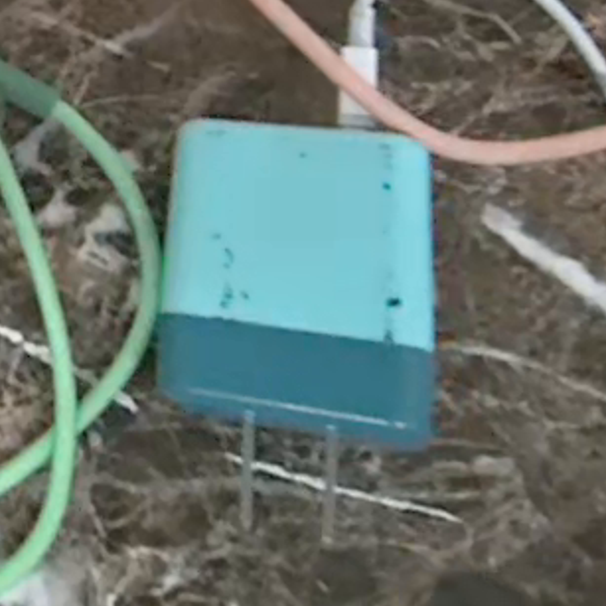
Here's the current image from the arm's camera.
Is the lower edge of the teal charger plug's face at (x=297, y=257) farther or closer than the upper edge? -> closer
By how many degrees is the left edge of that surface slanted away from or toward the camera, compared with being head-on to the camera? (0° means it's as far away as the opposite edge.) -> 3° away from the camera
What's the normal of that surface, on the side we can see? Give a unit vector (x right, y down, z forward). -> (-0.05, -0.18, -0.98)
